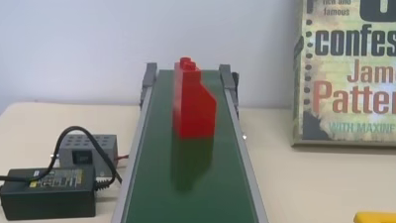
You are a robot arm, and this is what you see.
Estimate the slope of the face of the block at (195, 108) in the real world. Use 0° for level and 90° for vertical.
87°
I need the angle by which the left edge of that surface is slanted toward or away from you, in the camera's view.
toward by 13°
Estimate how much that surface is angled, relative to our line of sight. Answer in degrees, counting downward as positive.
22
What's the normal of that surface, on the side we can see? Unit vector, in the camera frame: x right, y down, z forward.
[0.21, 0.38, -0.90]
